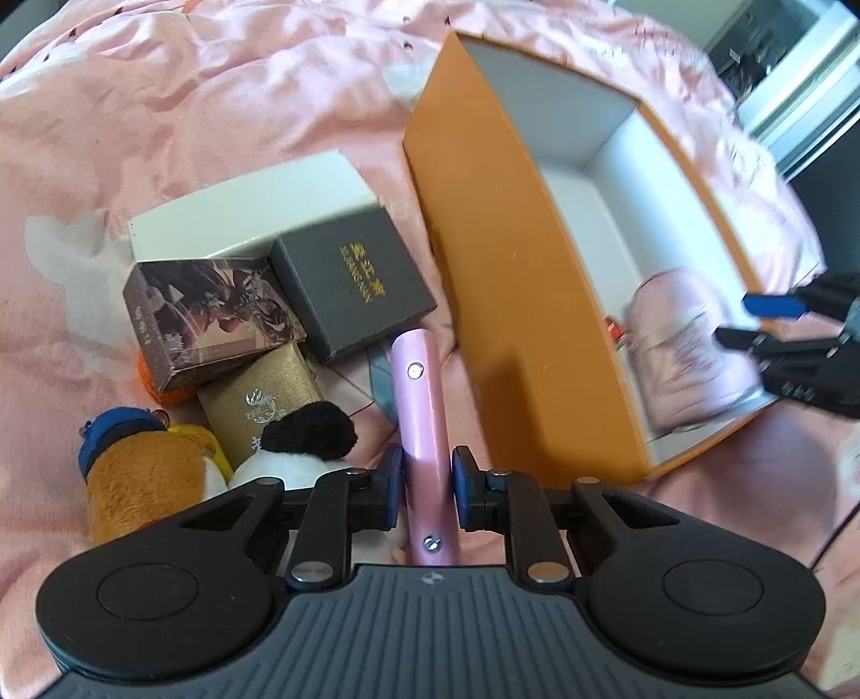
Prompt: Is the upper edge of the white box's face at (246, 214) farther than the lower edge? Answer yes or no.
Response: yes

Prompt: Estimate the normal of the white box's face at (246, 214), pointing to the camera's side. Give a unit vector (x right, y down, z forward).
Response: [0.33, -0.39, -0.86]

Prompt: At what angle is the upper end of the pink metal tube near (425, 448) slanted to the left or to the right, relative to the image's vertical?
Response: 6° left

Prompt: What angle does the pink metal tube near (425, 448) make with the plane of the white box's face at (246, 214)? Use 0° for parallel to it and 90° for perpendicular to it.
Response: 0°

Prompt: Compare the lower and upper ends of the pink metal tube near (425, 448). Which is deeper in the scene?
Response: upper

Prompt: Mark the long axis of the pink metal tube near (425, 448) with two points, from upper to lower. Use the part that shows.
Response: (413, 329) and (437, 566)

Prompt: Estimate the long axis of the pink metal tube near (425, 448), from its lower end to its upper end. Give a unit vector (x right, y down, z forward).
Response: [-0.10, -0.92, 0.38]

